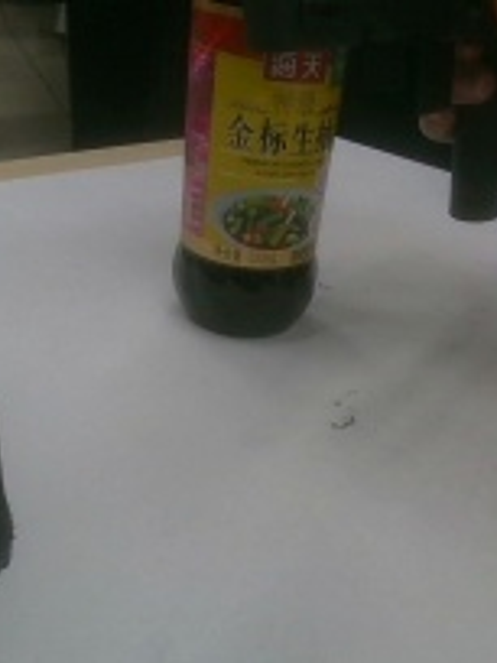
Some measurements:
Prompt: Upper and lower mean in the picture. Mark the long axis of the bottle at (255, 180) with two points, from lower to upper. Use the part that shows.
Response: (239, 336) and (273, 5)

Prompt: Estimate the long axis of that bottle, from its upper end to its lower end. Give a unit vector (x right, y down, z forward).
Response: (-0.10, 0.89, 0.45)

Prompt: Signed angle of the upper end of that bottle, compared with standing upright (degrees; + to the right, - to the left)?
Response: -2

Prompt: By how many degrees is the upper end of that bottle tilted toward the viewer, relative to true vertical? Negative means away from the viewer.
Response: 0

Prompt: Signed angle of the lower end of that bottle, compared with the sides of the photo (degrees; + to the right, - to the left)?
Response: -6

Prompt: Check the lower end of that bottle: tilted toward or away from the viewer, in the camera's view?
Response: away from the viewer

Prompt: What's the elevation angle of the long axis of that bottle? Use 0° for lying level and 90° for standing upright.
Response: 88°

